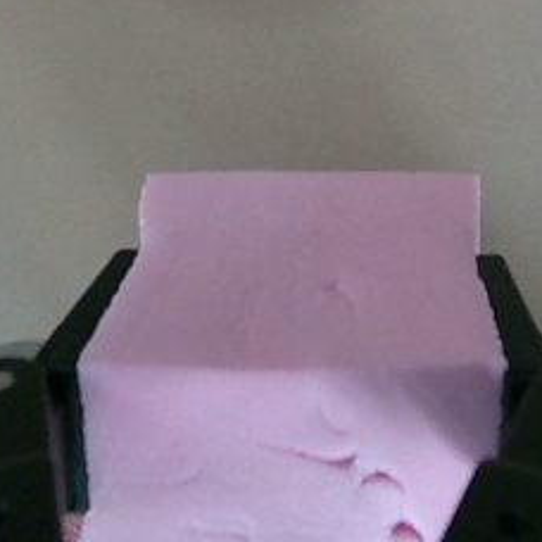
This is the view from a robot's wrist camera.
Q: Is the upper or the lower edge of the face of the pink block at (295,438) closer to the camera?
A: upper
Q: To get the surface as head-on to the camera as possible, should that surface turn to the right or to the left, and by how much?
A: turn it right by 2 degrees
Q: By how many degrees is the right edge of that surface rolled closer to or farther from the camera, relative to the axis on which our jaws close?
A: farther by 2 degrees
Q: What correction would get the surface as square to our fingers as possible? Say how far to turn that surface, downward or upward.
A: turn it up by 9 degrees
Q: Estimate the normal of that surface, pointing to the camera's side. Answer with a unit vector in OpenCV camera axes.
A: x=-0.05, y=0.52, z=-0.85
